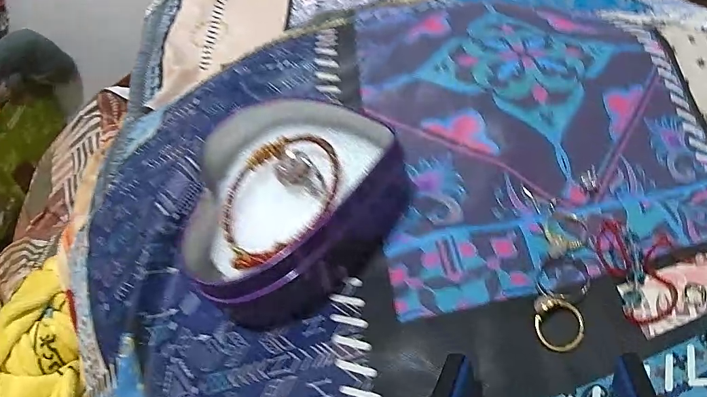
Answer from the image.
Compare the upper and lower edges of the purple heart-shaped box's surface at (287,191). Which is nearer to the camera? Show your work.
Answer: Normal (right, down, forward): (-0.30, -0.57, -0.76)
Result: Lower
